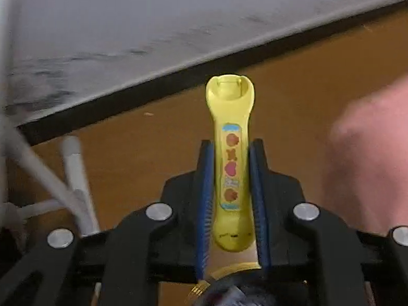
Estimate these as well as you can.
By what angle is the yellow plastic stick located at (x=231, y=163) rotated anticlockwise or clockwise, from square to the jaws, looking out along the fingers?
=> 1° anticlockwise
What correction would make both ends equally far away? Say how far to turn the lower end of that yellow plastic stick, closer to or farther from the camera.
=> Turn it 12° farther from the camera
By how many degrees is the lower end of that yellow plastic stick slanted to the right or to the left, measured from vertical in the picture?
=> 1° right
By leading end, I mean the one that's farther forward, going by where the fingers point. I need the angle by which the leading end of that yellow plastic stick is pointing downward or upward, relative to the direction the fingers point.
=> 48° up
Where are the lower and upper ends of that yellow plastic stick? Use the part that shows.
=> (x=232, y=251) and (x=230, y=74)
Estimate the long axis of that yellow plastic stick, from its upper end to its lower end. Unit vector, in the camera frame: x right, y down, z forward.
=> [-0.02, 0.97, -0.22]
